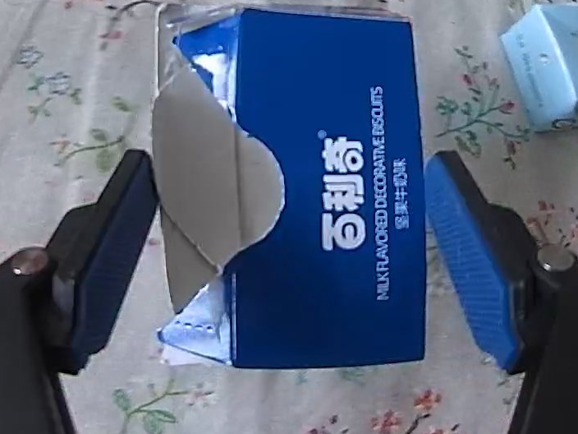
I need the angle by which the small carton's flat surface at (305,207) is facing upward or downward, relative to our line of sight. 6° up
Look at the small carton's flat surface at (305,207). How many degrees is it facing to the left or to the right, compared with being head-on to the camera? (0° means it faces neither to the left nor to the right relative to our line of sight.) 9° right
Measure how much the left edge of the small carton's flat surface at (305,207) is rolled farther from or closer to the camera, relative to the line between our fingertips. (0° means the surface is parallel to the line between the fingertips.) 6° closer
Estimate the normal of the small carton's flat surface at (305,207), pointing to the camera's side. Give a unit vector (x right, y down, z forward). [0.13, -0.09, -0.99]
